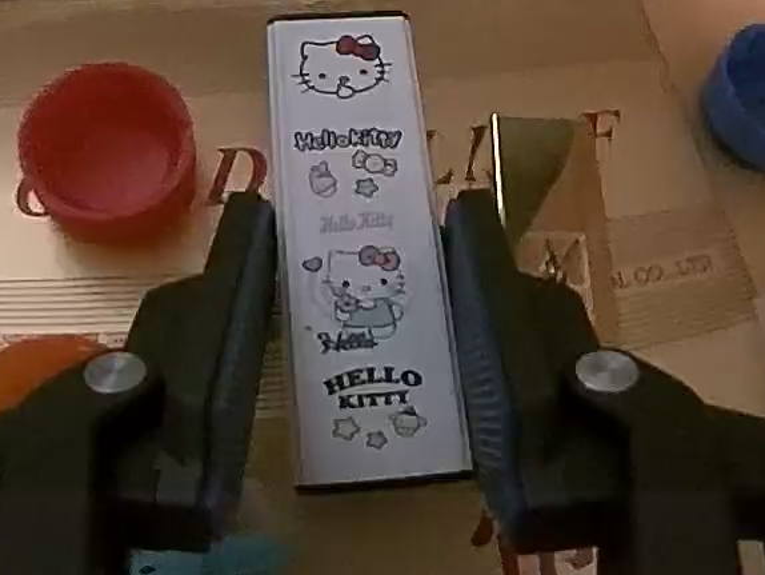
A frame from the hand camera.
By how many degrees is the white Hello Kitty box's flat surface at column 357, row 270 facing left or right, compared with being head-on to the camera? Right by 4 degrees
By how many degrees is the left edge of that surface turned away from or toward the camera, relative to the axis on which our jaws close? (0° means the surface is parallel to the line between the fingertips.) Toward the camera by 4 degrees
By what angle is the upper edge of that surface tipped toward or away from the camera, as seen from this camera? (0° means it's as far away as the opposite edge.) Away from the camera by 17 degrees
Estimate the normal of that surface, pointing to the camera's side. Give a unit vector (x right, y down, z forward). (0.10, -0.28, -0.96)
